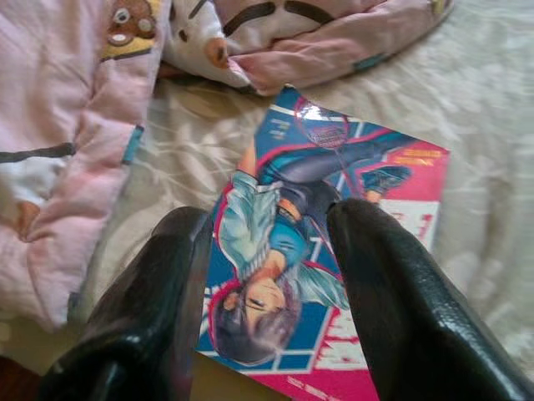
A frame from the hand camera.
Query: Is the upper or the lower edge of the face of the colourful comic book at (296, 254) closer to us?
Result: lower
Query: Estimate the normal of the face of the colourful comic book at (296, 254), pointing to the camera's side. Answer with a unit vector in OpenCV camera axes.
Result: x=0.04, y=-0.45, z=-0.89
